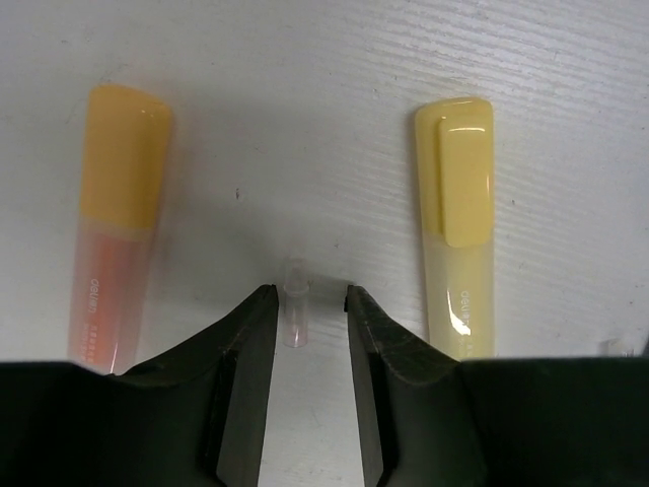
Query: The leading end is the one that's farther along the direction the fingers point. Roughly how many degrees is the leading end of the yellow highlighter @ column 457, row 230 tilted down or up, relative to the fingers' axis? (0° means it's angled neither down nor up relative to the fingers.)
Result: up by 63°
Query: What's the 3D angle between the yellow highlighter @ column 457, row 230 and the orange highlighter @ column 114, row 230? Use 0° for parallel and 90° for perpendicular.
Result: 27°
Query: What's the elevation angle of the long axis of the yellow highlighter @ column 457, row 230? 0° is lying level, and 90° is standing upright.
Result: 4°
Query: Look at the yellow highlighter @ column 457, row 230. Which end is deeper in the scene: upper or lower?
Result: lower
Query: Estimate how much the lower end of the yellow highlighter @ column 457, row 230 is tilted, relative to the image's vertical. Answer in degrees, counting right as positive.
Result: 2
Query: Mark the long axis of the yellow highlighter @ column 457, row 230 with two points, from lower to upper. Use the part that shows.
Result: column 461, row 359 and column 452, row 98
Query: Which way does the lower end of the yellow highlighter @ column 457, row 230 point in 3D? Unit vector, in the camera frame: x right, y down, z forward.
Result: (0.16, 0.91, 0.38)
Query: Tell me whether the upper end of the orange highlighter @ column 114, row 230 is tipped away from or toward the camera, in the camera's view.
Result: toward
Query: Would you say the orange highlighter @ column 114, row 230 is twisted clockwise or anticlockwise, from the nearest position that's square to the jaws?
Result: clockwise
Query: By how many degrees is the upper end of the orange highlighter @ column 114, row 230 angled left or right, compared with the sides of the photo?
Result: right by 6°
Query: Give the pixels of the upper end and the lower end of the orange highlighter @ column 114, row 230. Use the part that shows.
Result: column 130, row 88 and column 99, row 374
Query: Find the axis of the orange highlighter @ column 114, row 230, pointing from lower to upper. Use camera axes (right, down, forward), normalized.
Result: (0.31, -0.87, -0.39)
